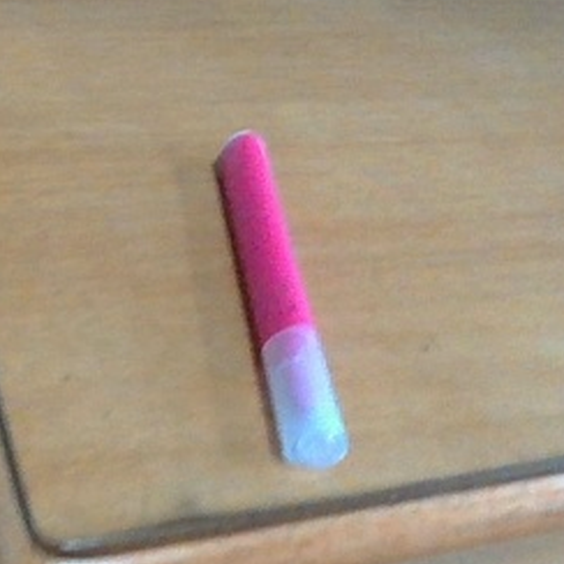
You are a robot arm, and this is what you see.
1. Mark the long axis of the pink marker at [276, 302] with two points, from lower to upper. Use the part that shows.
[319, 468] and [232, 134]
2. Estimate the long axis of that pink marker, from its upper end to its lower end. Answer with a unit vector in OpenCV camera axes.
[0.18, 0.64, -0.75]
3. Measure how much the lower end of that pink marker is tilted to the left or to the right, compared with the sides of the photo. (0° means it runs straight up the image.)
right by 15°
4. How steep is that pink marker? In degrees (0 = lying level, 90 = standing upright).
1°
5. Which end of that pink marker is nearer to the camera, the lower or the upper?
lower
